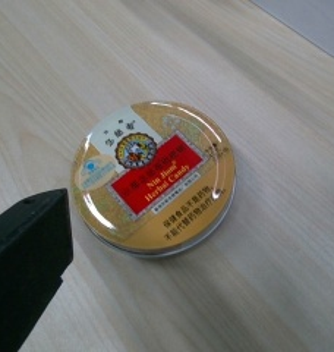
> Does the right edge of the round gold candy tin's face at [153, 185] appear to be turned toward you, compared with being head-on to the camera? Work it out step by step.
Normal (right, down, forward): [-0.11, -0.43, -0.90]
Result: Yes.
